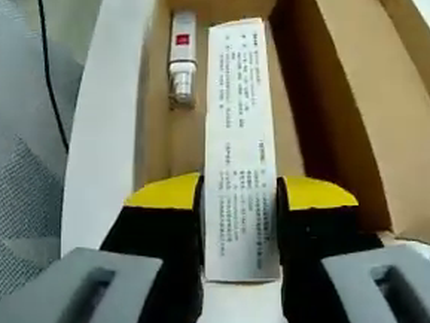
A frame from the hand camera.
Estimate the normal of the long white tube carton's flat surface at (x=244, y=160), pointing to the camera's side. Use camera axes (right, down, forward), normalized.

(-0.22, -0.20, -0.96)

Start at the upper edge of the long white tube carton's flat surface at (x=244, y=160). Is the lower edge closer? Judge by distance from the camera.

yes

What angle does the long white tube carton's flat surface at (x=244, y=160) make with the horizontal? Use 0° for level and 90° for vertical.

12°

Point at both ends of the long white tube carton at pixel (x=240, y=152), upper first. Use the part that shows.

(x=240, y=18) and (x=240, y=284)

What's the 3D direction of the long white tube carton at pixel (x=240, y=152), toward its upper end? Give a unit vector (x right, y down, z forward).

(0.03, -0.98, 0.19)

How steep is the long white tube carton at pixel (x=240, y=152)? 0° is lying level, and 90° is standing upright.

8°

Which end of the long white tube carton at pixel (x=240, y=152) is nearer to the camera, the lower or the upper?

lower

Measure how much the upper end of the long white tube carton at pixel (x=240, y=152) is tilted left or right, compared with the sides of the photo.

0°

